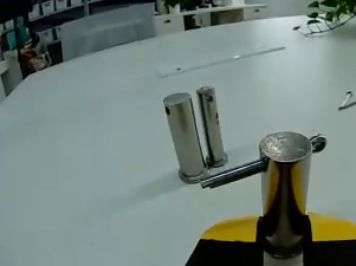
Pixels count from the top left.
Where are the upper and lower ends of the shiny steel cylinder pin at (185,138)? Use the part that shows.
(176,93) and (196,182)

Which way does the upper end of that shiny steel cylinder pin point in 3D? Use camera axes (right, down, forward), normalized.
[-0.19, -0.85, -0.48]

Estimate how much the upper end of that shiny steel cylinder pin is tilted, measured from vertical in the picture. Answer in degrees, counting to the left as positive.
12

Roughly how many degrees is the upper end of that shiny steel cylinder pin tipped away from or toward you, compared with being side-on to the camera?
32° toward me

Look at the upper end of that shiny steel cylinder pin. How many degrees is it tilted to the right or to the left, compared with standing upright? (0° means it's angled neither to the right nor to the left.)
1° to the right

